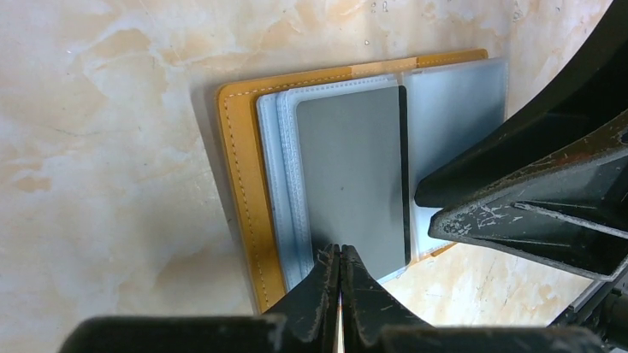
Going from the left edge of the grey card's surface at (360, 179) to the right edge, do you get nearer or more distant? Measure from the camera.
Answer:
More distant.
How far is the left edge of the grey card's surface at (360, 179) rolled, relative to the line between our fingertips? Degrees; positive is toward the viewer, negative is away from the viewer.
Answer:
36
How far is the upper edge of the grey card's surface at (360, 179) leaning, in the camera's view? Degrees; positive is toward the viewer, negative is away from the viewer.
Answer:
11
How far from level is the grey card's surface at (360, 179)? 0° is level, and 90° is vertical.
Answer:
3°.
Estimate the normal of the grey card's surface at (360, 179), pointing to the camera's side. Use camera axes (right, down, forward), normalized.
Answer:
x=0.52, y=0.13, z=-0.84
